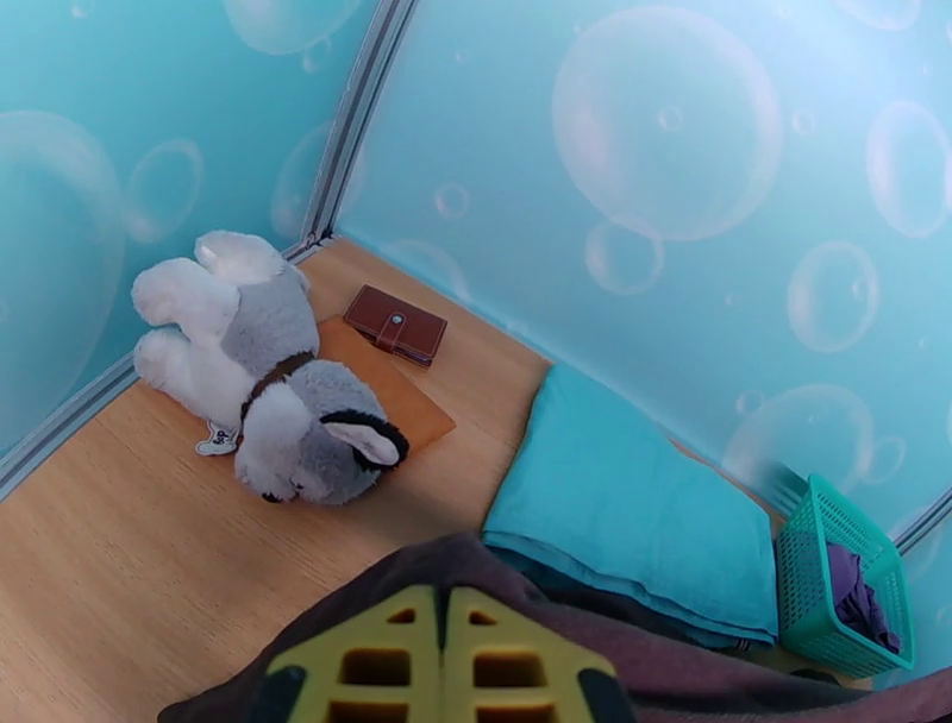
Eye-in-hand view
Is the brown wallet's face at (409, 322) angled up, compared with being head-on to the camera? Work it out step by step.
Normal (right, down, forward): [0.37, -0.65, -0.67]
Result: Yep
